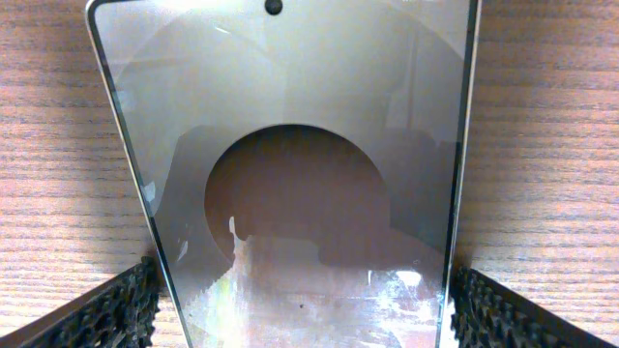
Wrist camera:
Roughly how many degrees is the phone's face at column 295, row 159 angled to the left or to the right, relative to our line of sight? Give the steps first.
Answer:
Normal (right, down, forward): x=-0.05, y=0.38, z=-0.92
Result: 6° to the left.
